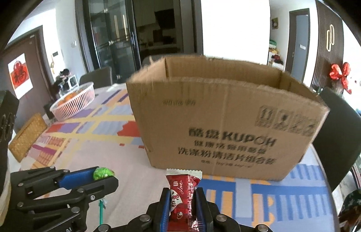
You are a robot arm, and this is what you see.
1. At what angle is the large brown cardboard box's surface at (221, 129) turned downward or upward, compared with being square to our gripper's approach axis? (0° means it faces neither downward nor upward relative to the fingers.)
36 degrees down
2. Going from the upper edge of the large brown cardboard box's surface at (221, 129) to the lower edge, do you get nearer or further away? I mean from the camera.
further away
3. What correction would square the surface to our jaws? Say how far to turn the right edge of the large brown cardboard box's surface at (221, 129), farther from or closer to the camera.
turn it 12 degrees farther from the camera
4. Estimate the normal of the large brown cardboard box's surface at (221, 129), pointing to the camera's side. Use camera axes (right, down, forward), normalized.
x=-0.22, y=0.56, z=-0.80
